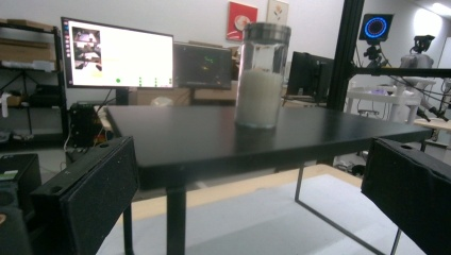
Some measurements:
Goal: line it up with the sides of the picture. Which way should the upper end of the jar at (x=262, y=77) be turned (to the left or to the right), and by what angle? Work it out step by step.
Ends: upper (x=269, y=23); lower (x=254, y=127)
Result: turn it left by 8 degrees
